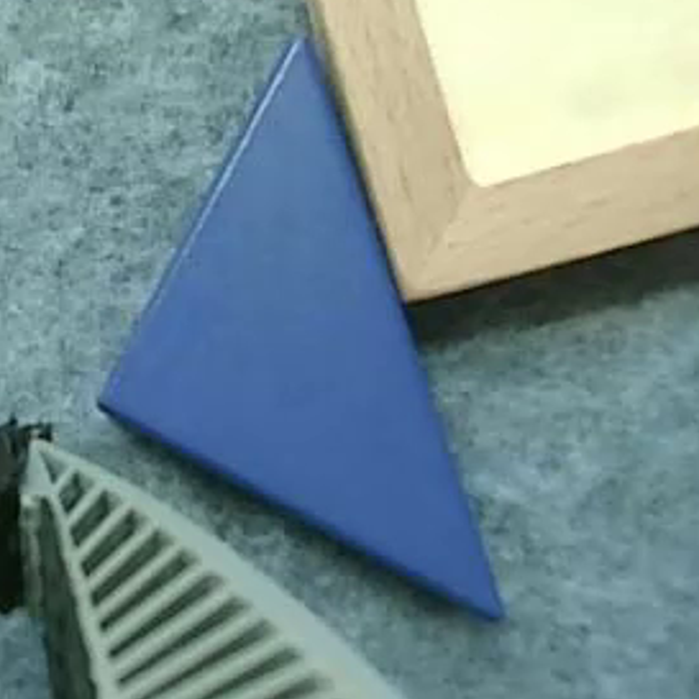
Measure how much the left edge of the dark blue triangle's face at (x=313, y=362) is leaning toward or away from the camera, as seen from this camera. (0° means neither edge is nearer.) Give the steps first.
Normal (right, down, forward): x=0.09, y=-0.03, z=-1.00
Result: Toward by 3°
